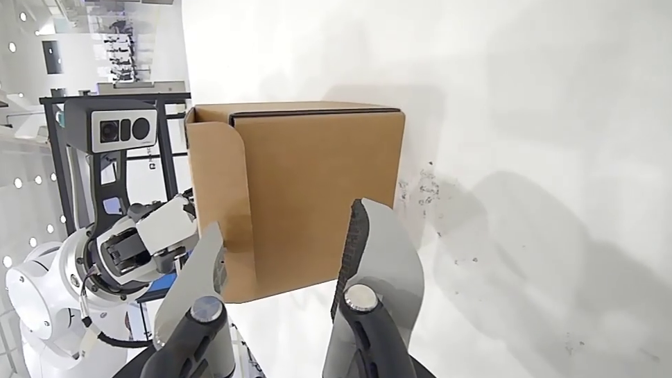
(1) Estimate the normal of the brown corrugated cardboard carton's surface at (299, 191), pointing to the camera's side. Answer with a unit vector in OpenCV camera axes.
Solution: (0.49, 0.33, -0.81)
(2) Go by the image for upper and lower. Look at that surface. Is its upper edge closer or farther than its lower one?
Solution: Closer.
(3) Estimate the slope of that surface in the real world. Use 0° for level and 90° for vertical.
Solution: 89 degrees.
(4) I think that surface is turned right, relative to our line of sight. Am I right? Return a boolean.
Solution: True
